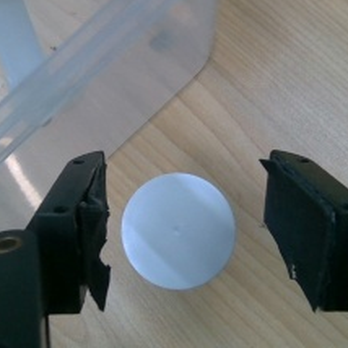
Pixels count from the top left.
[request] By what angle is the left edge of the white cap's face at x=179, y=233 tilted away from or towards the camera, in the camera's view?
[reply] 2° away from the camera
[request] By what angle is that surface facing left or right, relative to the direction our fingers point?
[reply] 7° left
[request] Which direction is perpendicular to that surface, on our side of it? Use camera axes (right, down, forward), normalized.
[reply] (-0.05, -0.11, -0.99)
